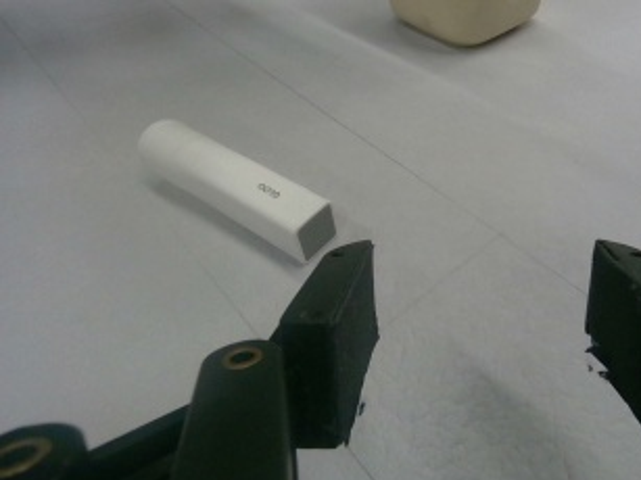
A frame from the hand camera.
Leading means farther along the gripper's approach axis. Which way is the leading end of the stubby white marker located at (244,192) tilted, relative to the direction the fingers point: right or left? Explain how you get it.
Ends: left (142,134); right (330,241)
Axis, right to left (right, down, forward): x=-0.74, y=-0.43, z=0.52
Fingers: x=0.24, y=-0.29, z=0.93
Result: left

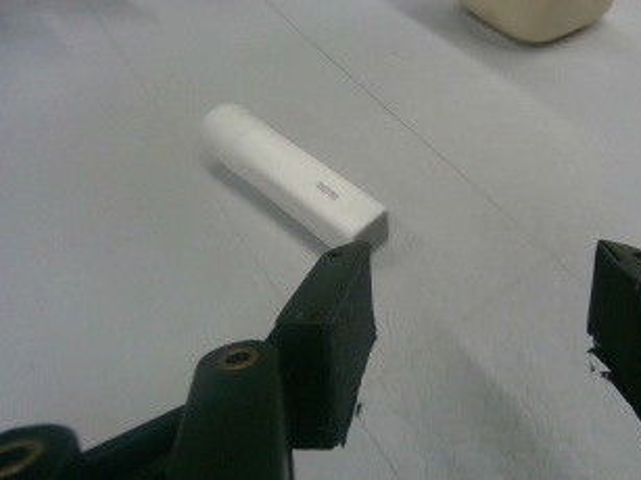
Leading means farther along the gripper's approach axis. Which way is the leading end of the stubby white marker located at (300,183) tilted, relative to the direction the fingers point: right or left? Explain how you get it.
Ends: left (205,117); right (383,241)
Axis, right to left (right, down, forward): x=-0.67, y=-0.52, z=0.53
Fingers: x=0.24, y=-0.29, z=0.93
Result: left

